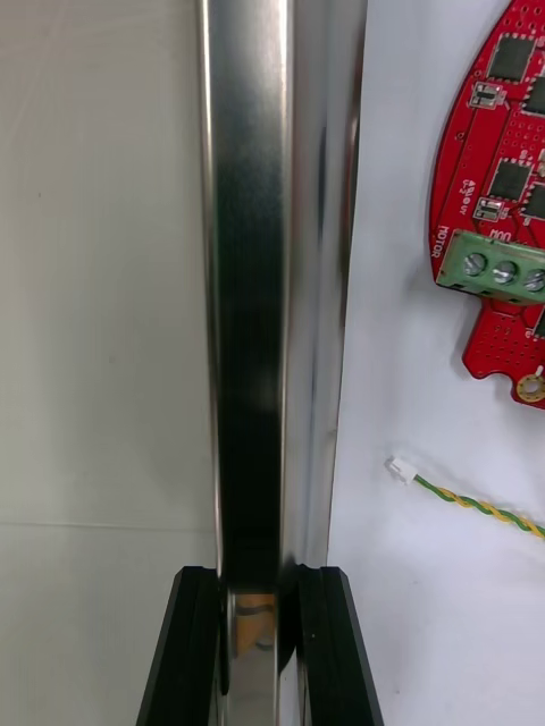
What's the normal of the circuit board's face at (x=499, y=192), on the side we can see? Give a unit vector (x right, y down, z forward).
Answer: (-0.23, 0.32, -0.92)
